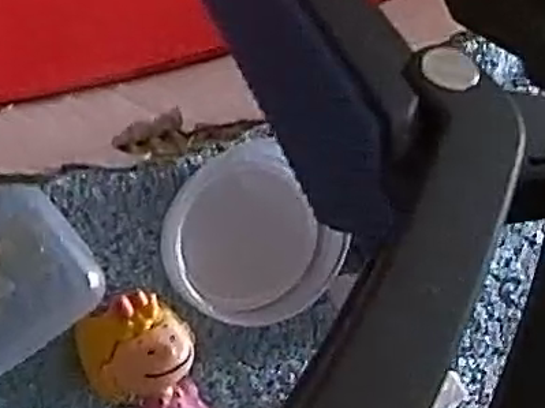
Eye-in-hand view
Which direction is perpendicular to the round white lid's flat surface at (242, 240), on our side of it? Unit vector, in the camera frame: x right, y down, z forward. [0.49, -0.04, -0.87]
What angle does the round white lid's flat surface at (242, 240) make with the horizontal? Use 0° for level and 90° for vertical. 5°.
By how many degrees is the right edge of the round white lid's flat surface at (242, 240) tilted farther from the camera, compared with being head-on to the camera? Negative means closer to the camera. 27
